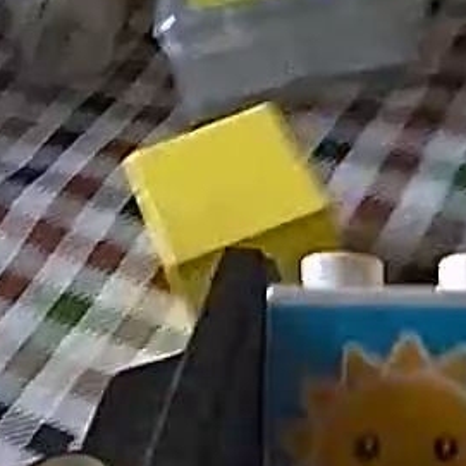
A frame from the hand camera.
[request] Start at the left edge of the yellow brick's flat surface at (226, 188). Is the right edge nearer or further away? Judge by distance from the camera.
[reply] Nearer
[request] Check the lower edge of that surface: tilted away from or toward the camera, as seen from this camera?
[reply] Toward
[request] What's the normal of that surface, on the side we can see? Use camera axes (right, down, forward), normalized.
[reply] x=-0.22, y=-0.68, z=-0.70
